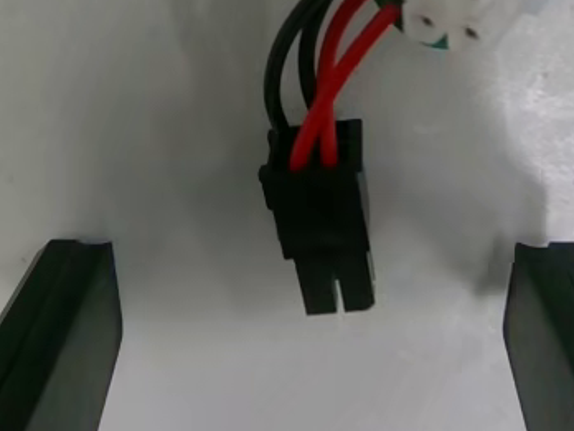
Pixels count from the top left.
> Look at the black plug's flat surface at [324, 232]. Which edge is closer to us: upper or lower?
The upper edge.
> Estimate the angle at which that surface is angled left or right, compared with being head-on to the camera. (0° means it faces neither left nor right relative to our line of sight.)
0°.
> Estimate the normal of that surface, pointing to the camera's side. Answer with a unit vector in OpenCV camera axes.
(-0.05, 0.63, -0.78)
